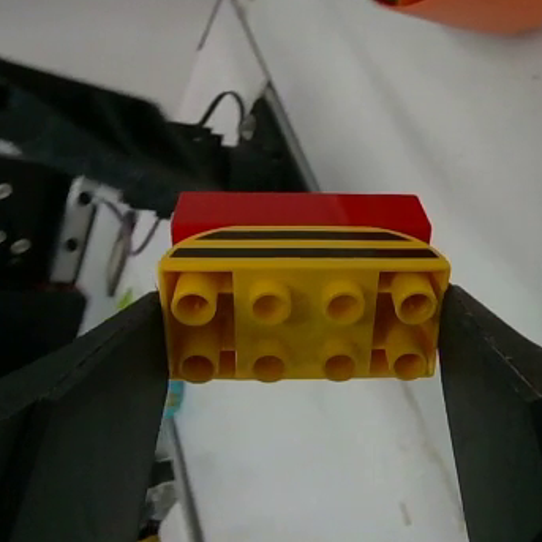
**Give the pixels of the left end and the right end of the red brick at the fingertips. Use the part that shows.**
171,210 and 430,214

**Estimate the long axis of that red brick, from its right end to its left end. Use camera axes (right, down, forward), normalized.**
[-1.00, -0.02, 0.06]

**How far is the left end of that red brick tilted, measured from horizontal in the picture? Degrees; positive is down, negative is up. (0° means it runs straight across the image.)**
-1

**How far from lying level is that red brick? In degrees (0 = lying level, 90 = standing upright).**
59°

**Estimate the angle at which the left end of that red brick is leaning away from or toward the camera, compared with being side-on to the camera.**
away by 1°

